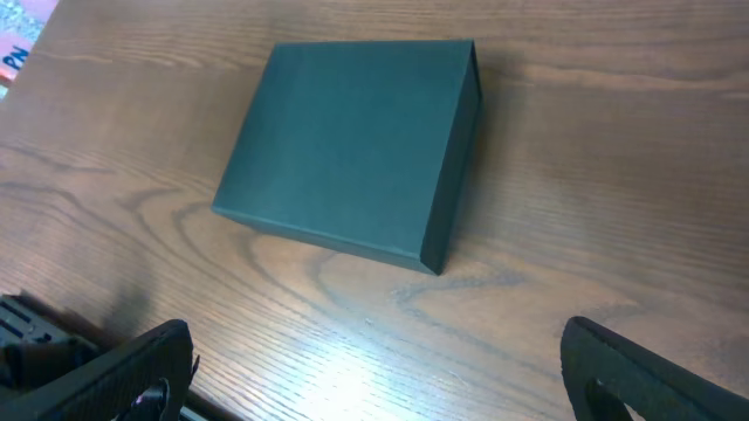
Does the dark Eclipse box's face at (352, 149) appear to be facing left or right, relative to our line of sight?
Left.
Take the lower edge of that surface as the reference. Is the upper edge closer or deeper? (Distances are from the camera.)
Deeper.
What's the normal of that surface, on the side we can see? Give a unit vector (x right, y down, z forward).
[-0.35, -0.28, -0.89]
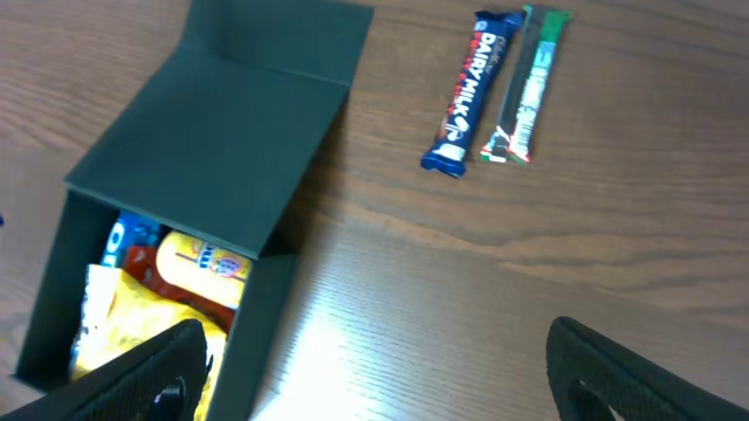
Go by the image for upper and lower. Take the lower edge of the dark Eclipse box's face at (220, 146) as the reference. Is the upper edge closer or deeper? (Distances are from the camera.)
Deeper.
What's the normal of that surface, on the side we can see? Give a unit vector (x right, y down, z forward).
[-0.06, -0.45, -0.89]
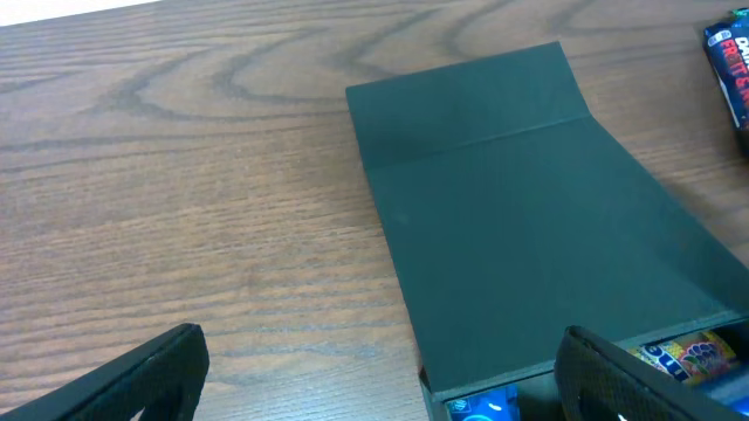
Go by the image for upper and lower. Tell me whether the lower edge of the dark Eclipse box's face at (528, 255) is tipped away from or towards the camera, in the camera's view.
Towards.
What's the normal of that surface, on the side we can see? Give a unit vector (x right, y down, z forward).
[-0.07, -0.65, -0.76]
